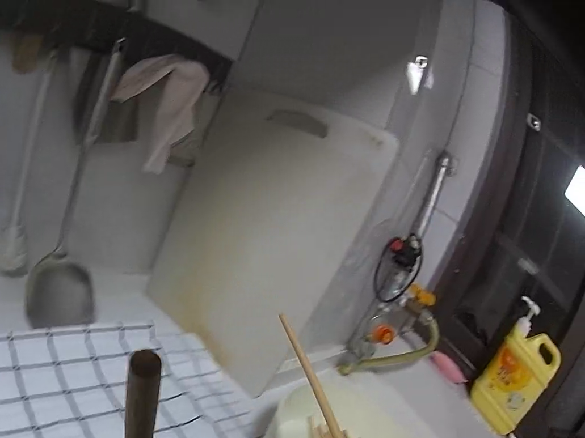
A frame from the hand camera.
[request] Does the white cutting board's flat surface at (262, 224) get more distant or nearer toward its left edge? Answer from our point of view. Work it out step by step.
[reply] Normal (right, down, forward): x=-0.42, y=-0.21, z=-0.88
Result: More distant
